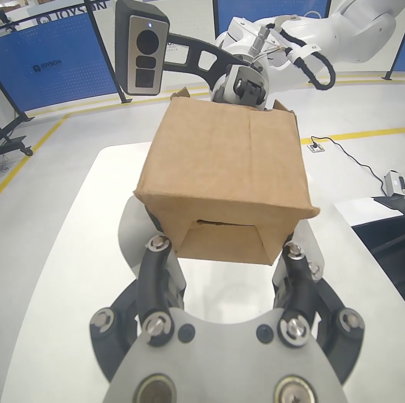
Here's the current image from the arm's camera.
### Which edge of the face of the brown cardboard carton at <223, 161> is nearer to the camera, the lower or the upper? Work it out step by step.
Normal (right, down, forward): (-0.02, -0.50, -0.87)
Result: the lower edge

